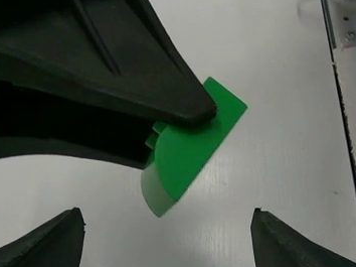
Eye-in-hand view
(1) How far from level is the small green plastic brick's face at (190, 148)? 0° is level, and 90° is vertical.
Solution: 20°
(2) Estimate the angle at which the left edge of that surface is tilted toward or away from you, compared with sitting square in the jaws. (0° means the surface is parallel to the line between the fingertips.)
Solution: 9° toward
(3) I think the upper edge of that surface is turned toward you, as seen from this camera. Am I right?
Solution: nope
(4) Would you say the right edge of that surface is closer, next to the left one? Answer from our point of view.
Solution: nope
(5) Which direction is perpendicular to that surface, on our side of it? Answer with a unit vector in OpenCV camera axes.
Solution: (0.14, -0.36, -0.92)
